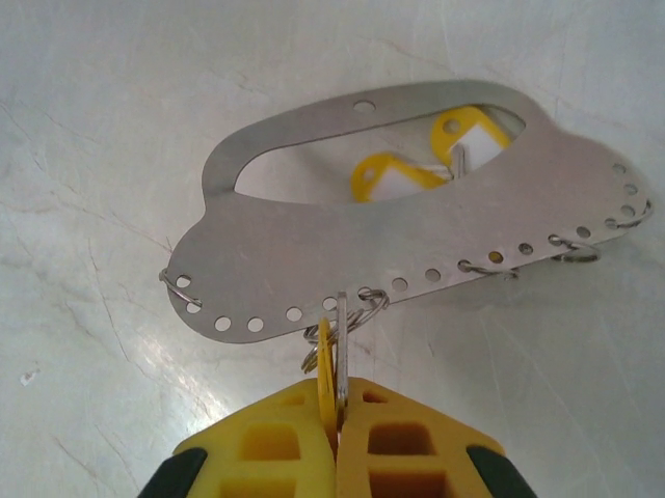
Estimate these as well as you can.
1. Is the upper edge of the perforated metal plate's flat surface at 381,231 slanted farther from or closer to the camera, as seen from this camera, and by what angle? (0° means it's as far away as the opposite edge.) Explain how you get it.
Normal (right, down, forward): x=-0.11, y=-0.39, z=-0.92
Result: 25° farther
